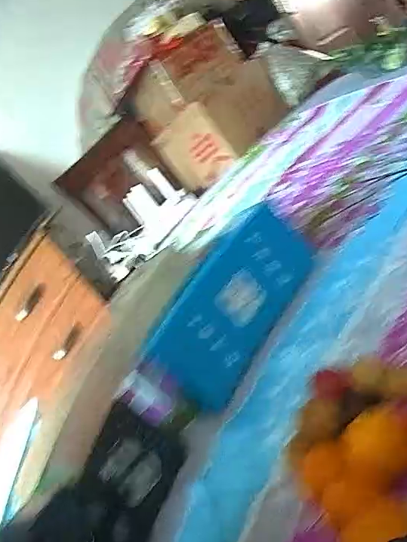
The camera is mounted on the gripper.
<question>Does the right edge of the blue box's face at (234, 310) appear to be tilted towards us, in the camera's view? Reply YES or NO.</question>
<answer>NO</answer>
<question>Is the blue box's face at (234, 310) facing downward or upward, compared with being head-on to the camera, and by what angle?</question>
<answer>7 degrees up</answer>
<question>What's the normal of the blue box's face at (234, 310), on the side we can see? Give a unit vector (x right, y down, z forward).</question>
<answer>[0.42, -0.17, -0.89]</answer>
